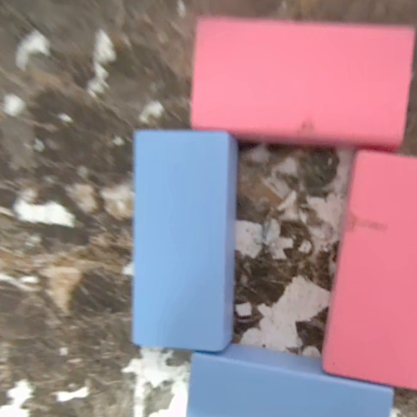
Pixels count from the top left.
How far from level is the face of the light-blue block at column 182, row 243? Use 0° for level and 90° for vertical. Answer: 1 degree.
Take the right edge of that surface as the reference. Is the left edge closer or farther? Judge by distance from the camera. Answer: Farther.
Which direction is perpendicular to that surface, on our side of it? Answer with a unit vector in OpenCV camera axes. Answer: [-0.23, -0.02, -0.97]
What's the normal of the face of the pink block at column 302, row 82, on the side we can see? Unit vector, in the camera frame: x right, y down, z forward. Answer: [-0.24, -0.03, -0.97]
